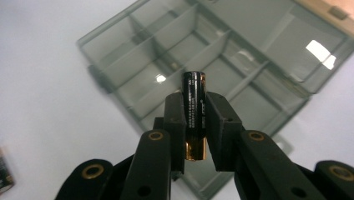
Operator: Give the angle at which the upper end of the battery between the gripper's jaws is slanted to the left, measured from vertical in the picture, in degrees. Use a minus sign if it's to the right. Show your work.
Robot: Ends: upper x=194, y=71; lower x=196, y=160
Result: 2
